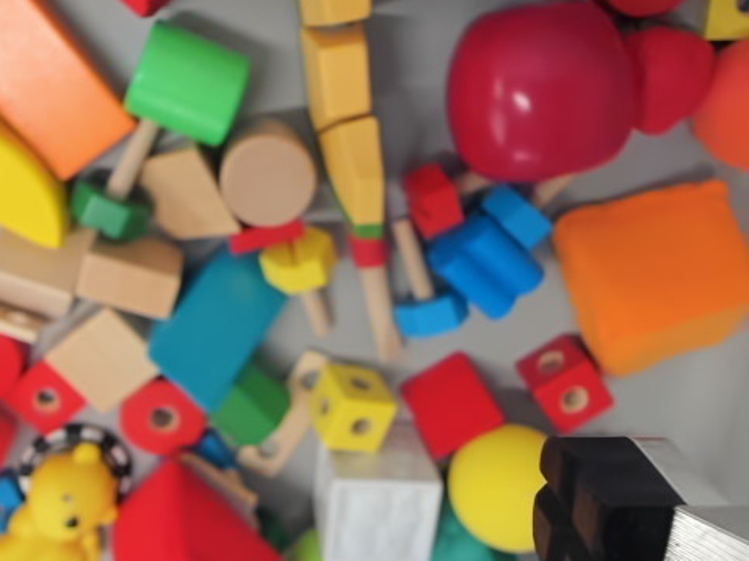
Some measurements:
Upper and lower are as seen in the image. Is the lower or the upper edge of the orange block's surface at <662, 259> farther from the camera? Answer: the upper edge
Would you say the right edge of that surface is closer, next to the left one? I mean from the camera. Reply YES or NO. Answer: NO
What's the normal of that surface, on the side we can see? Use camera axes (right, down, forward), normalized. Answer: (0.09, -0.24, -0.97)
